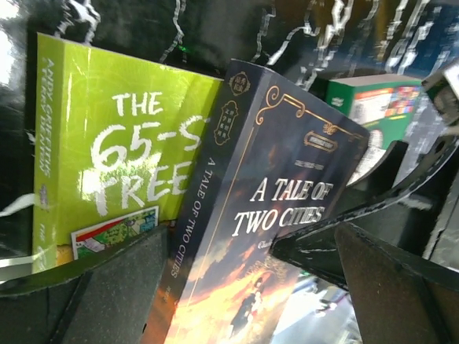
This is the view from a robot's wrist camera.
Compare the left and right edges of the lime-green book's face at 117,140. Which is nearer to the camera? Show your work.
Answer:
Normal (right, down, forward): [0.66, 0.36, -0.66]
Result: The left edge.
